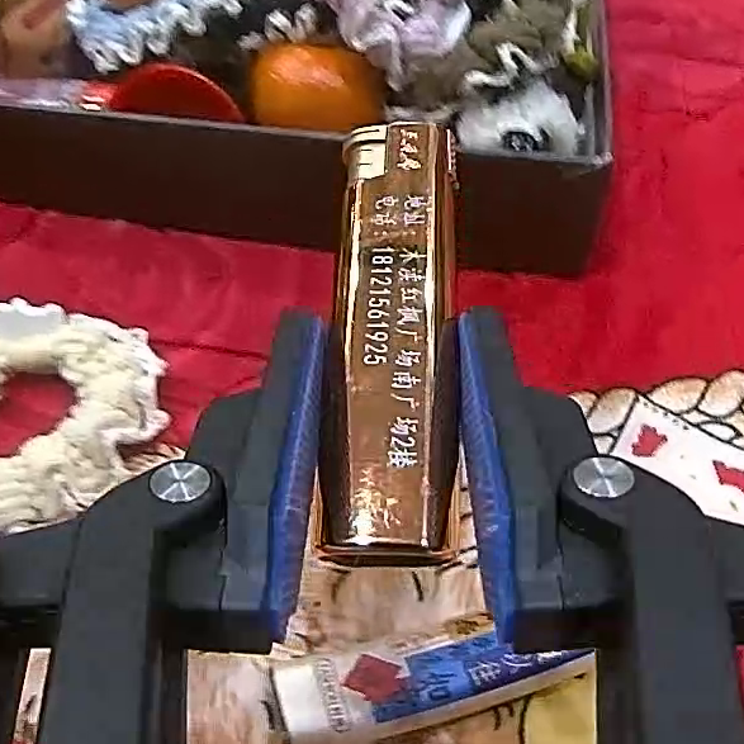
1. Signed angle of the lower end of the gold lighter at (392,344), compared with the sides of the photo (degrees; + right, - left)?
-2
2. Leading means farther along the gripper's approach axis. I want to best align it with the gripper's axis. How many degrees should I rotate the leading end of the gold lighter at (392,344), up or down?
turn it 31° down
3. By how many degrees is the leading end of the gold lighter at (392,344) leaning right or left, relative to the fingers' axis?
2° right
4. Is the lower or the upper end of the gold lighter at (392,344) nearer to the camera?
lower
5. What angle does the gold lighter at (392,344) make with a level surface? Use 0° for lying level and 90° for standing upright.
9°
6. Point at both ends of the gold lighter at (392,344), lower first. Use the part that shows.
(383,566) and (400,121)
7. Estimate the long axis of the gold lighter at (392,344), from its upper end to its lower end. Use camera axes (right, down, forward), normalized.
x=-0.05, y=0.89, z=-0.45
